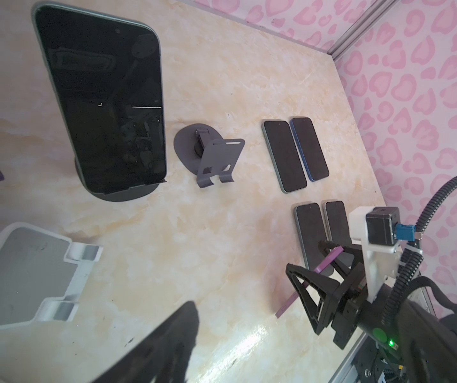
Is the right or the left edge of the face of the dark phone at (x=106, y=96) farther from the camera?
the right edge

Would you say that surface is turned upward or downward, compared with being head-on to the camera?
downward

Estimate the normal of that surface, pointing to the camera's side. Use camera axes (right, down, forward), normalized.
[0.49, 0.60, -0.63]

